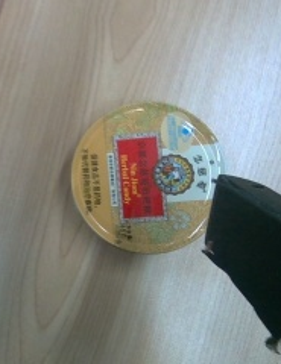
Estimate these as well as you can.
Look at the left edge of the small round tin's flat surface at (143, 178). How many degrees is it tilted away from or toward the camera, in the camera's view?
toward by 7°
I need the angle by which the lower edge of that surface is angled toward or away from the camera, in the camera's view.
toward by 6°
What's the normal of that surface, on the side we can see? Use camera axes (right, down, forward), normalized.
x=0.11, y=-0.09, z=-0.99
